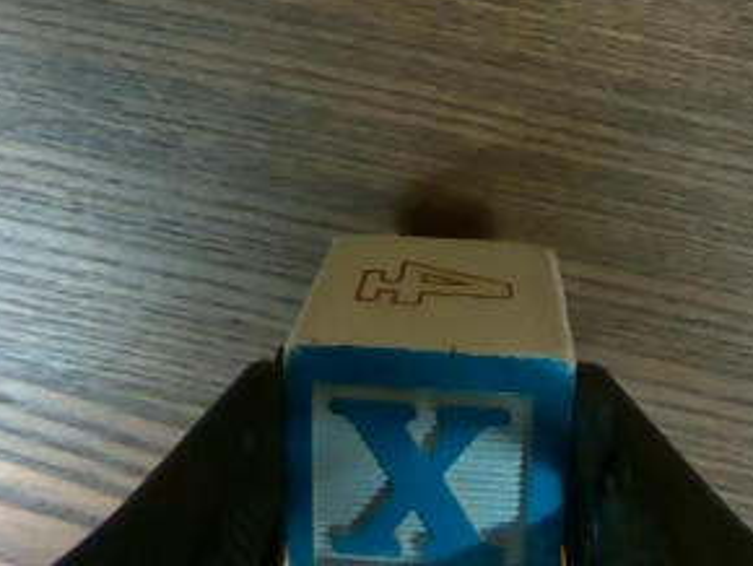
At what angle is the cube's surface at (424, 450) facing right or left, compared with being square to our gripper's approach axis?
4 degrees left
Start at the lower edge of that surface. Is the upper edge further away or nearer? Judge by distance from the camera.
nearer
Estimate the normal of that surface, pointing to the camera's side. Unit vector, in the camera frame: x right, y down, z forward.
x=-0.12, y=0.31, z=-0.94
